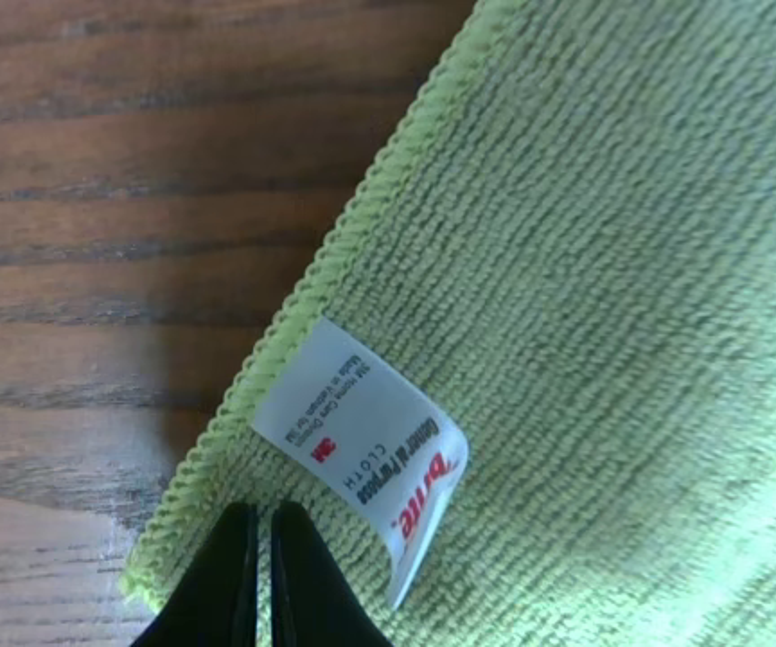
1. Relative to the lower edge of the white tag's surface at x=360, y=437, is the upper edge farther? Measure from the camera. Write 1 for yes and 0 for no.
0
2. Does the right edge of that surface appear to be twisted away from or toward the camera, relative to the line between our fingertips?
toward
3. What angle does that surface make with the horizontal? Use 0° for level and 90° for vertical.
5°
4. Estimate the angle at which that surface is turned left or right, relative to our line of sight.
right by 1°
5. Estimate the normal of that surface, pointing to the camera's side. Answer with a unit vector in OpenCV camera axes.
x=0.06, y=0.08, z=-0.99
